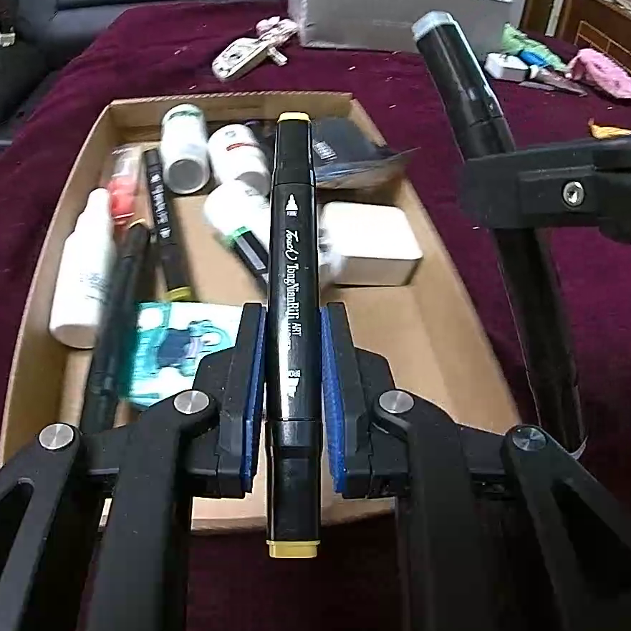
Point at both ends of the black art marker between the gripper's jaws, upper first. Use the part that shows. <296, 113> and <293, 557>
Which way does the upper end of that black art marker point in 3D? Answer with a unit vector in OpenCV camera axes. [-0.02, -0.92, 0.39]
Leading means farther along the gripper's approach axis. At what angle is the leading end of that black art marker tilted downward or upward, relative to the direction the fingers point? 38° upward
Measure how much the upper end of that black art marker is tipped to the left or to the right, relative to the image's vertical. 0°
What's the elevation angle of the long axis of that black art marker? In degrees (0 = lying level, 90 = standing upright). 12°
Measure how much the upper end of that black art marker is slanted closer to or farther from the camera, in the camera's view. 26° farther from the camera
